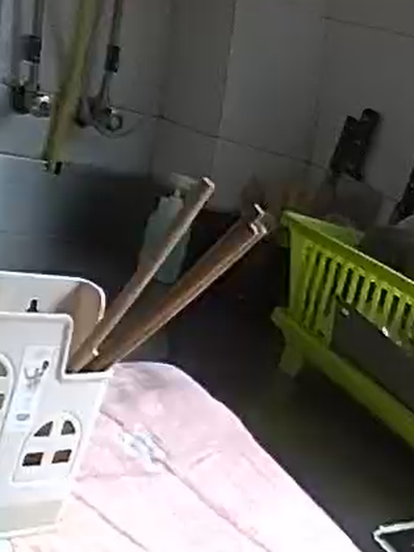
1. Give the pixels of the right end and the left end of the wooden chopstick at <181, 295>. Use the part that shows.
<269, 212> and <89, 375>
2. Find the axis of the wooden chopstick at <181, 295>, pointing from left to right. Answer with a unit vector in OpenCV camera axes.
x=0.75, y=-0.63, z=-0.19
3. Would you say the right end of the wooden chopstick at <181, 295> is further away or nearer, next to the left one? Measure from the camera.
nearer
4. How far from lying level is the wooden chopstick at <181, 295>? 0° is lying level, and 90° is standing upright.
58°
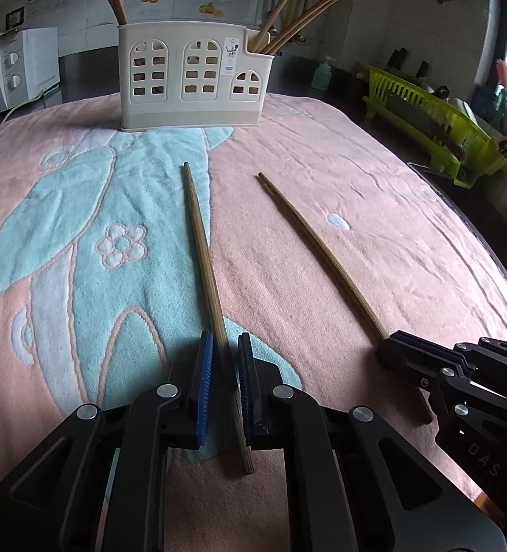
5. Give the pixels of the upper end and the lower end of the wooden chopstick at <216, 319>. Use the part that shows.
<186, 162> and <251, 473>
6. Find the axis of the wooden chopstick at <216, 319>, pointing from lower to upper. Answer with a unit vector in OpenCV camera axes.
x=-0.26, y=-0.81, z=0.53
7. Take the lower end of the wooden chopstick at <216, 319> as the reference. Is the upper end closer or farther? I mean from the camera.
farther
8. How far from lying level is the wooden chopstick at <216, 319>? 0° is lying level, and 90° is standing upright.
1°
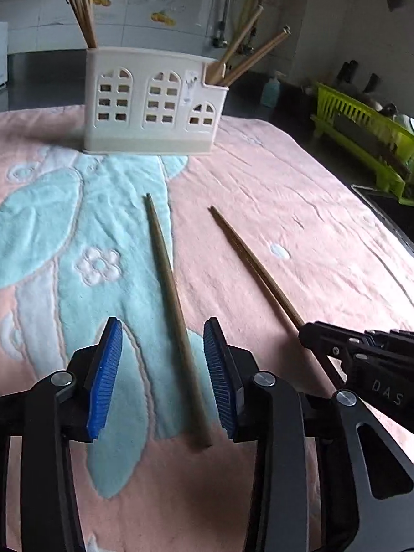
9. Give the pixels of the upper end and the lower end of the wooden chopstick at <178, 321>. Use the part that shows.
<147, 194> and <208, 447>
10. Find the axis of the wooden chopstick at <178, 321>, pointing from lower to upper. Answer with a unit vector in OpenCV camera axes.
x=-0.27, y=-0.76, z=0.58
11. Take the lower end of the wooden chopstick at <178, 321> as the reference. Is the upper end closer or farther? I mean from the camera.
farther
